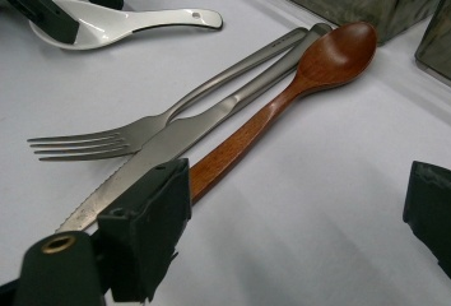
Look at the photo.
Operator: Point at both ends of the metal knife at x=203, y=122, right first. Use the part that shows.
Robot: x=332, y=31 and x=53, y=228
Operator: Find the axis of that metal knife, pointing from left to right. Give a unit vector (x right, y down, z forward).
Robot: x=0.75, y=-0.60, z=0.27
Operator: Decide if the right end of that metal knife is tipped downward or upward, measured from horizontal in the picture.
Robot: upward
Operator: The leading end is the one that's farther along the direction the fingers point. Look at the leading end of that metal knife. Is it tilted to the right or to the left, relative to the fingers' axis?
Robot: to the right
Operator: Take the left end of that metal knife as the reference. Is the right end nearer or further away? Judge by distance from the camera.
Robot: further away
